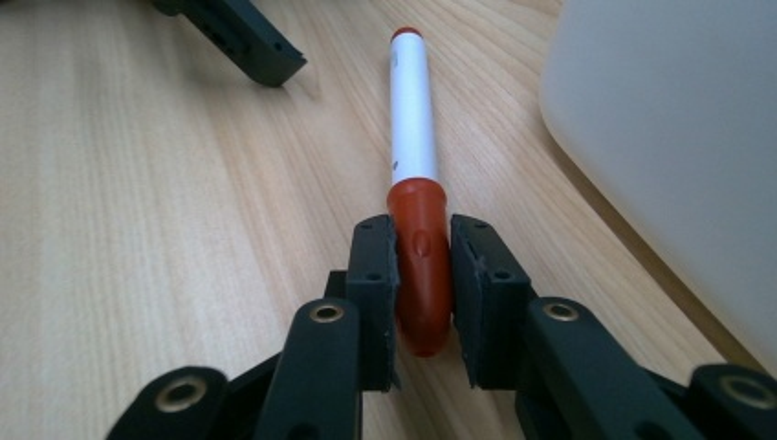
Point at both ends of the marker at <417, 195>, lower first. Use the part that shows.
<430, 356> and <404, 28>
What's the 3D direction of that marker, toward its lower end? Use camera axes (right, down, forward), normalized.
(0.02, 0.84, -0.55)
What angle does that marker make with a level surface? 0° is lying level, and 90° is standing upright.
1 degree.
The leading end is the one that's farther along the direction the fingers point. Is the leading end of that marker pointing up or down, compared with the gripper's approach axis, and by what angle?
40 degrees up.
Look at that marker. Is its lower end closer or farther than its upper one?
Closer.
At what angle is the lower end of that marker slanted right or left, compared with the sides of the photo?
5 degrees right.
